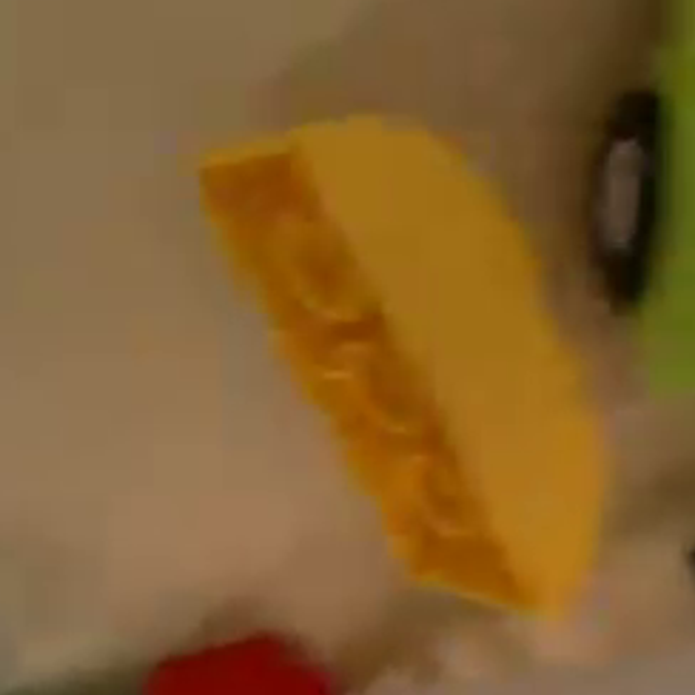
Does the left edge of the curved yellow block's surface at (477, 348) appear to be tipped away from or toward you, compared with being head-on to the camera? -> toward
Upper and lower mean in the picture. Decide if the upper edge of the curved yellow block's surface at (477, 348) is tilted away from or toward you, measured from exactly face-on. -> away
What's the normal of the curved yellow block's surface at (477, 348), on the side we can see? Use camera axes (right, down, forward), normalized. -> (0.51, -0.18, -0.84)
